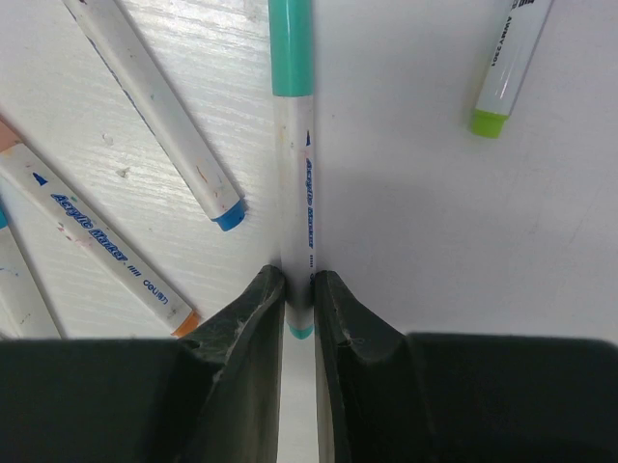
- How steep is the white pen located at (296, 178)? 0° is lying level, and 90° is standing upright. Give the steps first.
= Ends: upper (291, 0); lower (301, 338)
Axis, lower to upper (right, down, forward): [-0.01, -0.91, -0.41]
Up: [0.00, 0.42, -0.91]
Result: 0 degrees.
